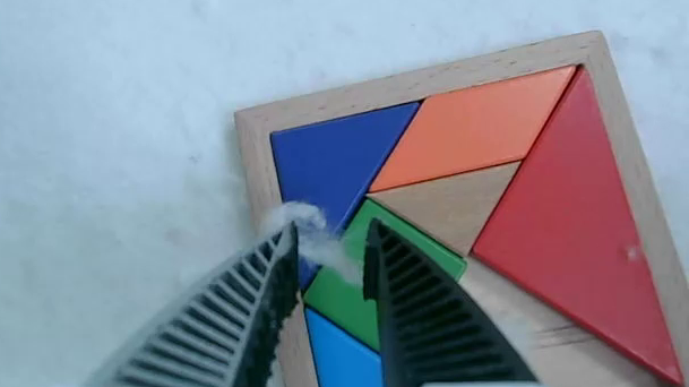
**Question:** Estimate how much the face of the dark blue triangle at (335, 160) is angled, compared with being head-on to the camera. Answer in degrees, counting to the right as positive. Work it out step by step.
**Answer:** Normal (right, down, forward): (0.01, -0.05, -1.00)
Result: -1

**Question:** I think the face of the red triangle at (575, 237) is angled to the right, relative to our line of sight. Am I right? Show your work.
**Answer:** Normal (right, down, forward): (0.08, -0.04, -1.00)
Result: yes

